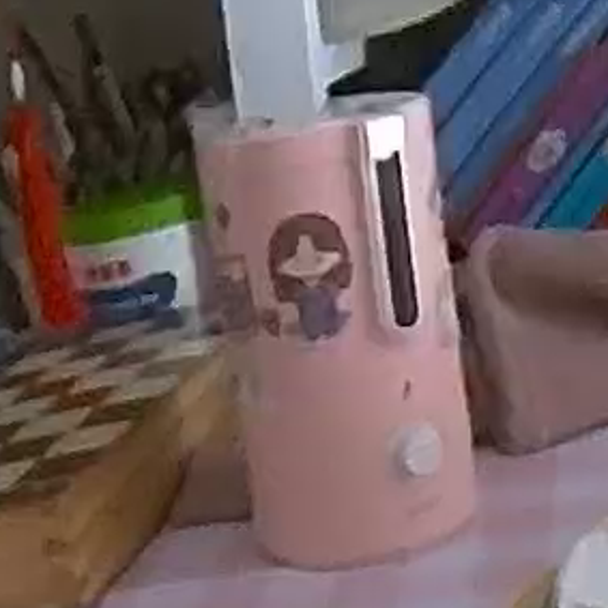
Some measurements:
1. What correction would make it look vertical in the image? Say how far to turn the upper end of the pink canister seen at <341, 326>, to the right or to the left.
turn it right by 6°
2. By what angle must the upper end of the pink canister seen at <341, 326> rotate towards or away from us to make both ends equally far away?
turn it away from us by 15°
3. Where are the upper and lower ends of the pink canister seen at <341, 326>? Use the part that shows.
<318, 89> and <371, 564>
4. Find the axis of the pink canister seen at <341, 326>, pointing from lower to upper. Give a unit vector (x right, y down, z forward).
x=-0.14, y=-0.96, z=-0.23
